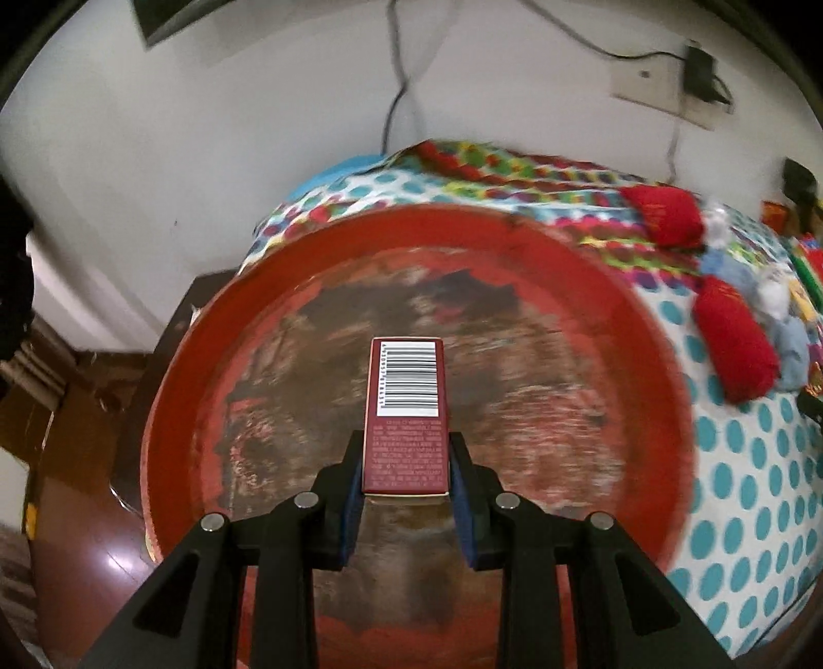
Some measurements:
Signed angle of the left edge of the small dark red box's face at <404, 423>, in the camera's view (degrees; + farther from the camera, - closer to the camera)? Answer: 2
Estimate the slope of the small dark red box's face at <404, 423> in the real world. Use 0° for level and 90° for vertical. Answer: 8 degrees
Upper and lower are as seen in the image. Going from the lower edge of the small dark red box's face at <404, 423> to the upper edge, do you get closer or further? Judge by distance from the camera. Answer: Further
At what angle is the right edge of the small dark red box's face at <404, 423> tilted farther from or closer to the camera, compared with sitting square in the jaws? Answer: 3 degrees closer
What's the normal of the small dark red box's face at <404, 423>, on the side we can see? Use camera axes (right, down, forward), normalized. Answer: x=-0.02, y=-0.54, z=-0.84
